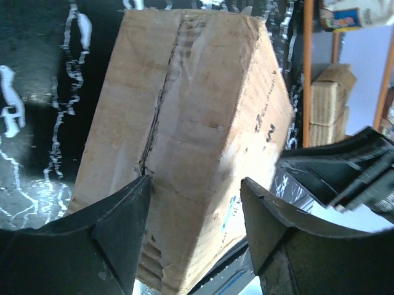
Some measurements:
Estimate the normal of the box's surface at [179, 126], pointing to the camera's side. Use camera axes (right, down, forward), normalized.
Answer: (-0.38, -0.02, -0.92)
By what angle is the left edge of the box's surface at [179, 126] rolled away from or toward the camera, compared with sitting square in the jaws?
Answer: 23 degrees away from the camera
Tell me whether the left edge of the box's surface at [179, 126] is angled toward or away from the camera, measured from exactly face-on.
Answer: away from the camera
